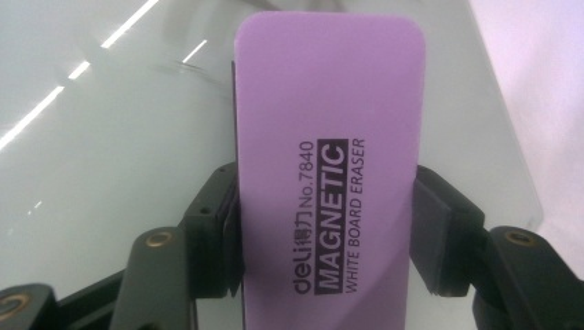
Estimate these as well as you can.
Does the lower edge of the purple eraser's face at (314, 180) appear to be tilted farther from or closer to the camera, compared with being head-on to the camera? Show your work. Normal (right, down, forward): x=0.05, y=0.13, z=-0.99
Result: farther from the camera
